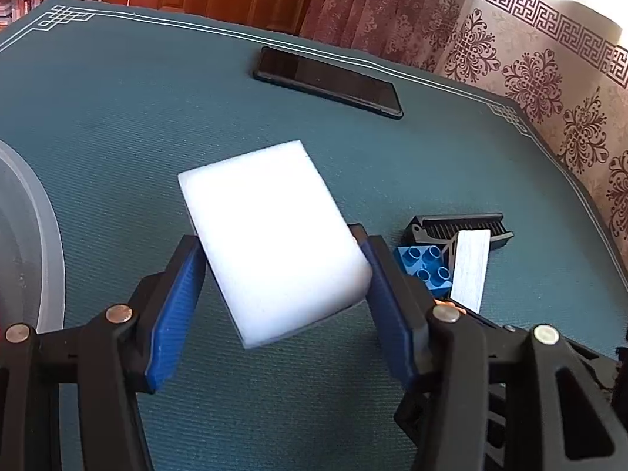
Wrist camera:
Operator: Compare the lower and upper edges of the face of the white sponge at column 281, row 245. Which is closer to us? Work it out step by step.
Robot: Normal (right, down, forward): x=0.14, y=-0.31, z=-0.94
Result: lower
